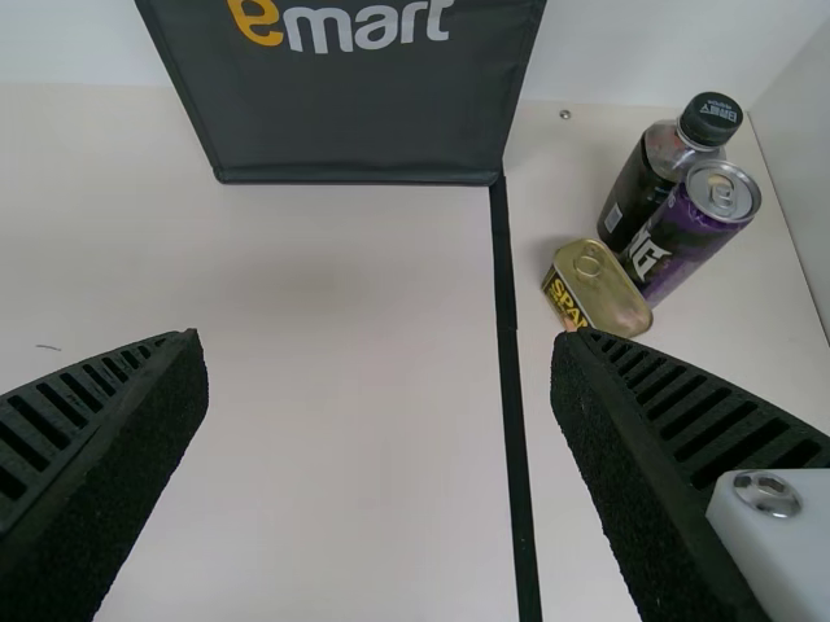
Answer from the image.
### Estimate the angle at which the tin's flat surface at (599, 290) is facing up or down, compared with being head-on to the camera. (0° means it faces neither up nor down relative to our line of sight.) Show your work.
Normal (right, down, forward): (0.01, -0.42, -0.91)
Result: Up by 28 degrees

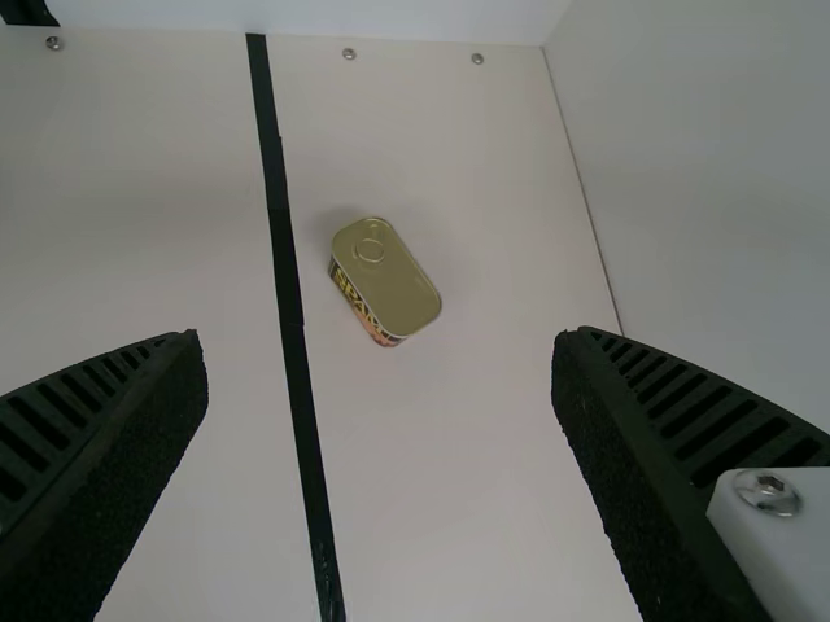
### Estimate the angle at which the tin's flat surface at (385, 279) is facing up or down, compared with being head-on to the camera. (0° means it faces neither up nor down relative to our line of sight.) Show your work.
Normal (right, down, forward): (0.23, -0.27, -0.93)
Result: Up by 20 degrees

